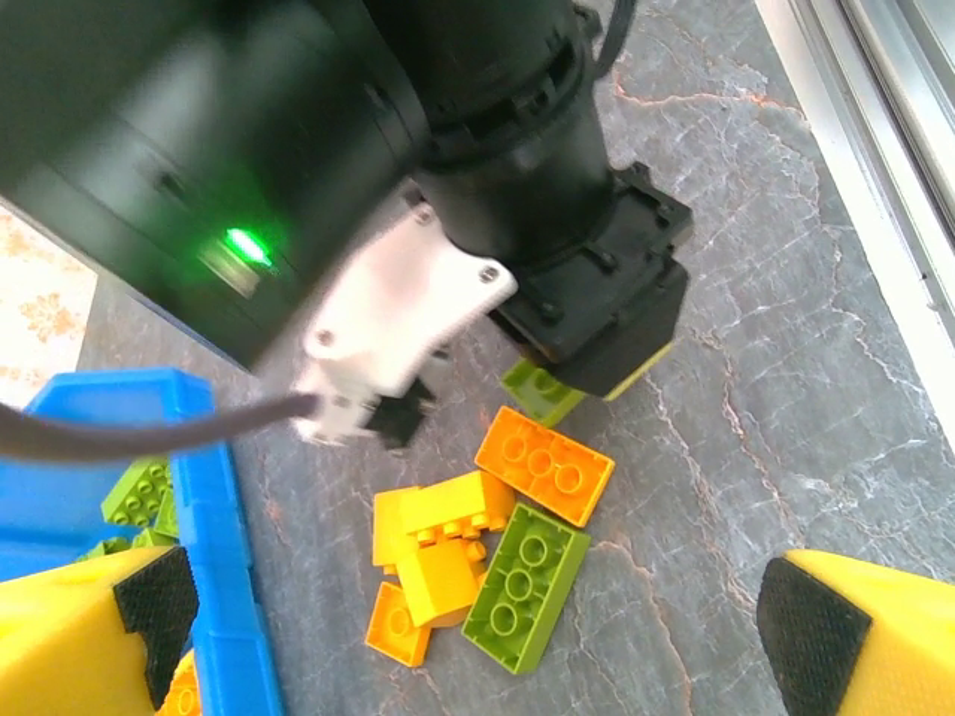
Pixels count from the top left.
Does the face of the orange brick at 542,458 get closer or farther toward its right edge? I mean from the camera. Closer
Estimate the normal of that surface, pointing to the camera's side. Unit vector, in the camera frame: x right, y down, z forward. (-0.50, -0.32, -0.80)
